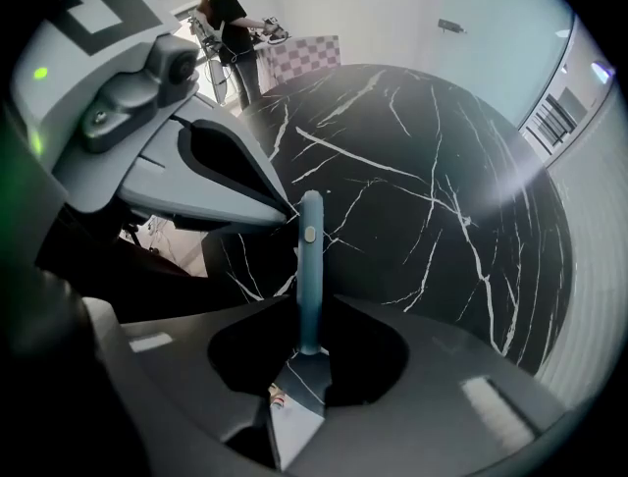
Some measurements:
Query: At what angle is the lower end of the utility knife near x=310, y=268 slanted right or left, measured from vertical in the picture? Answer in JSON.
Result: {"direction": "left", "degrees": 1}
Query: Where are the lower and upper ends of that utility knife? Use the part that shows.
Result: x=308, y=354 and x=311, y=190
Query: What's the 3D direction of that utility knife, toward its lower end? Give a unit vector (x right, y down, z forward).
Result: x=-0.02, y=0.99, z=-0.17
